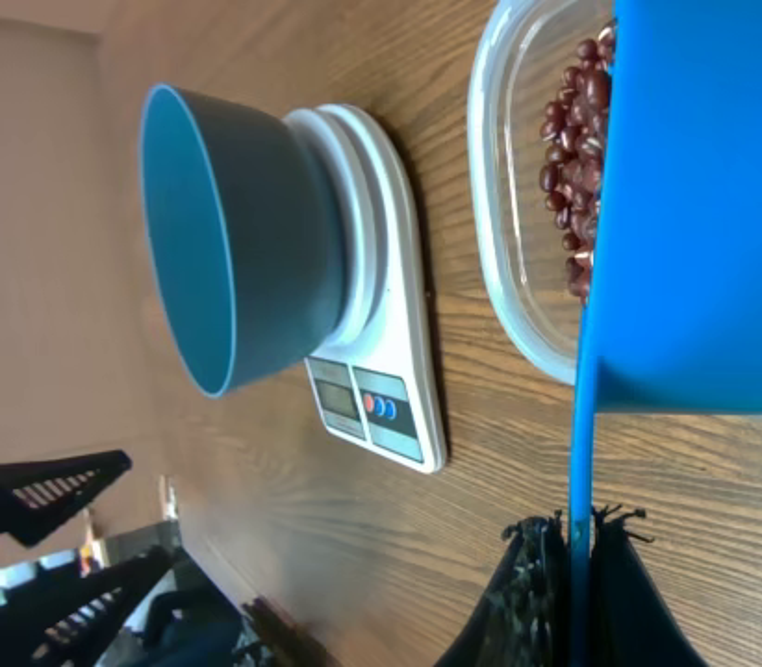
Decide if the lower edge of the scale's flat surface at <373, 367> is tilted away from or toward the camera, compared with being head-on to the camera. away
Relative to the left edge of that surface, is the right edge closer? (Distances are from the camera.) yes
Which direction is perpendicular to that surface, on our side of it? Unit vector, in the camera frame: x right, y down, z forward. (-0.87, 0.24, -0.44)
